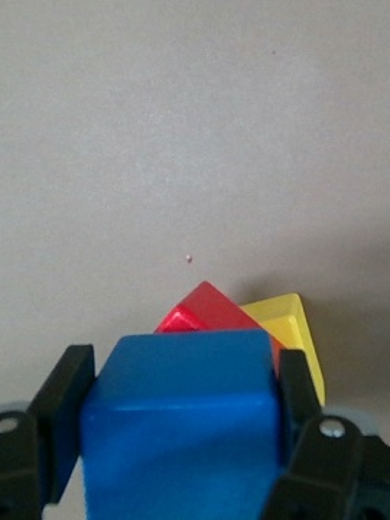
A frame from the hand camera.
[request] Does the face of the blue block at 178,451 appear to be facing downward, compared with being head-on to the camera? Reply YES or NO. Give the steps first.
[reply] Normal (right, down, forward): [-0.06, 0.19, -0.98]
Result: YES
